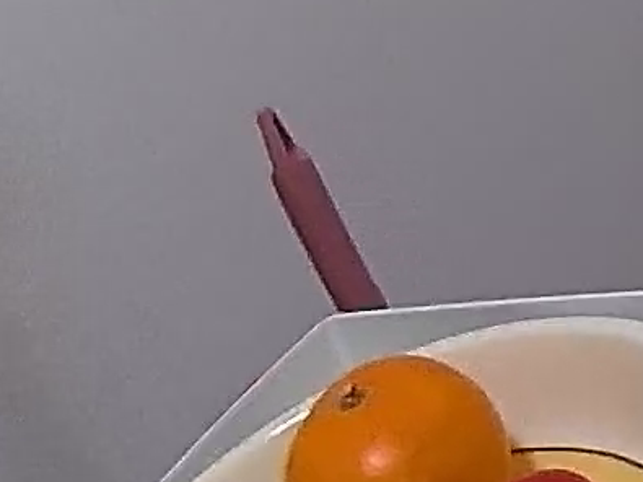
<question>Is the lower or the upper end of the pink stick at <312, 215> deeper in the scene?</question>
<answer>Lower.</answer>
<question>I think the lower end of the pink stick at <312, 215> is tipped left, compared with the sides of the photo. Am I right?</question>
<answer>No.</answer>
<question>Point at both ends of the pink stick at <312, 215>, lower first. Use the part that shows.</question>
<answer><368, 321> and <262, 108></answer>
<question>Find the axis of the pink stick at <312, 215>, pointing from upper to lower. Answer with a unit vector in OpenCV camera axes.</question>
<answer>(0.50, 0.82, 0.26)</answer>
